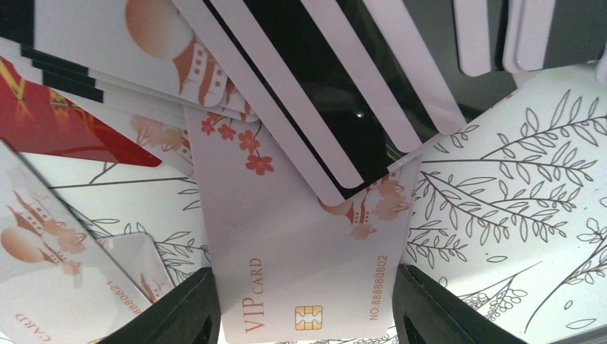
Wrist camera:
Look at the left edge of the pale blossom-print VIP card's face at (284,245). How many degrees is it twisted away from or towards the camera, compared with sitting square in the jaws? Towards the camera by 3 degrees.
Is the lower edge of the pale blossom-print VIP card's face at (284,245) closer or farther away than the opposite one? Farther away.
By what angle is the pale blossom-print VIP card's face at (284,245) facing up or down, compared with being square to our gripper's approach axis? Down by 2 degrees.
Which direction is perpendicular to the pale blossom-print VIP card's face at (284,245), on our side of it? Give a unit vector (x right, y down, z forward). [0.02, 0.44, -0.90]
